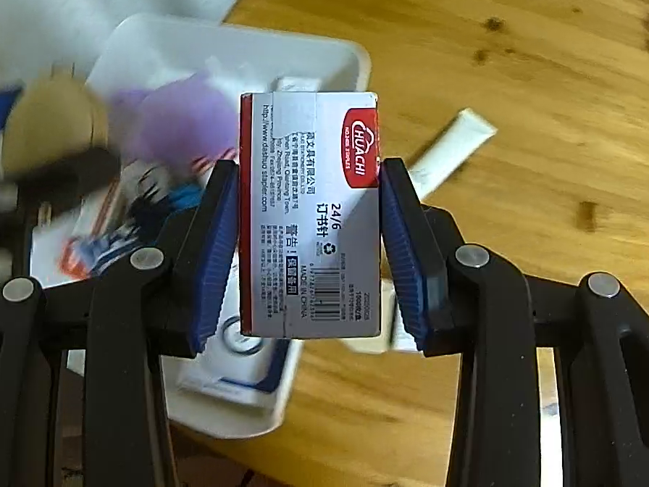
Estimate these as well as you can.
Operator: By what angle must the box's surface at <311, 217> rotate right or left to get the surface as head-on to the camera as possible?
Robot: 0°.
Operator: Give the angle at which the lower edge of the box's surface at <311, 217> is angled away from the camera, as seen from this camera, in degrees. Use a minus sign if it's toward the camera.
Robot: 3
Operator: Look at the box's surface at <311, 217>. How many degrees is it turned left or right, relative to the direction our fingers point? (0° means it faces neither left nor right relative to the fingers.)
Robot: 0°.
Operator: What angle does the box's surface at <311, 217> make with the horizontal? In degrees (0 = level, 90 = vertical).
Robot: 18°.
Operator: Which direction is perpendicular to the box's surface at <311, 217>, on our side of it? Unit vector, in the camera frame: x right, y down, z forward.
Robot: [0.02, 0.11, -0.99]
